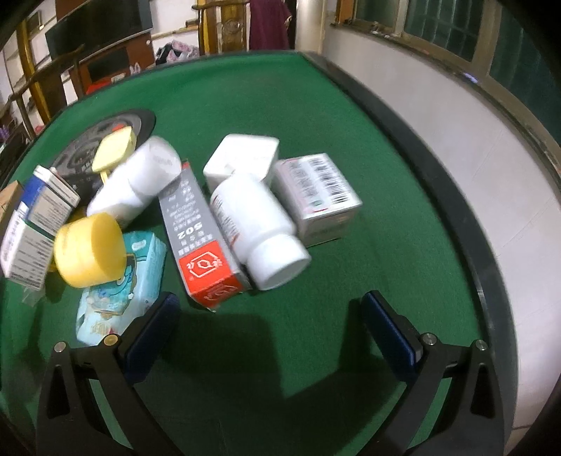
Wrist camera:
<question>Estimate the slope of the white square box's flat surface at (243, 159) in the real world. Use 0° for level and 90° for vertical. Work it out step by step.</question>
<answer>Normal (right, down, forward): (0.05, -0.52, -0.85)
Up: (0.05, -0.55, -0.84)
Result: 2°</answer>
